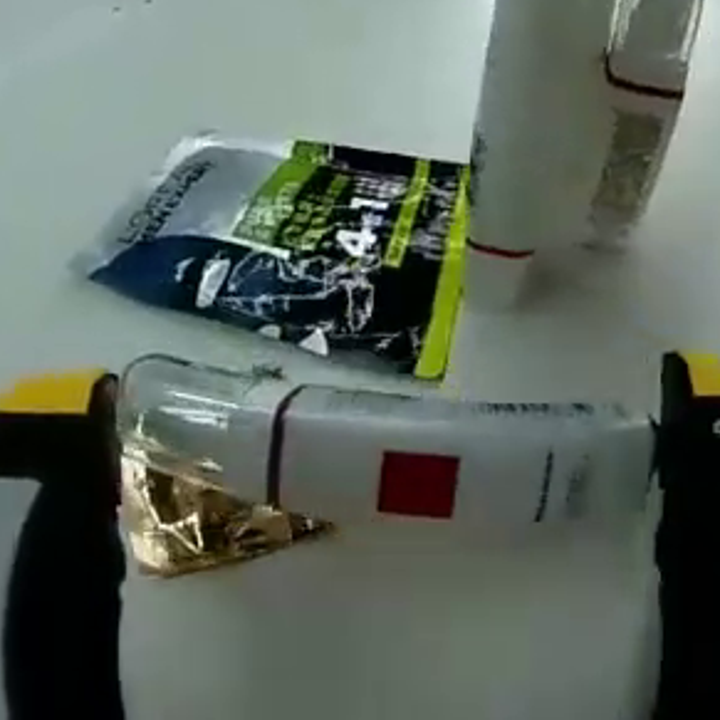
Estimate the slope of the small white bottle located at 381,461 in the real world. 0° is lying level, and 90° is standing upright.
2°
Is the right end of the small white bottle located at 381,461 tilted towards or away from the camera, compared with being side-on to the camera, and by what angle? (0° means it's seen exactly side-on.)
8° towards
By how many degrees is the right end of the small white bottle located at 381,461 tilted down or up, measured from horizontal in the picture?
8° down
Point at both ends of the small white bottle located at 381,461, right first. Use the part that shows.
653,469 and 117,394
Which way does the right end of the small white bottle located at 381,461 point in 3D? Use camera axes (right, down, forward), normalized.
(0.98, 0.14, -0.17)
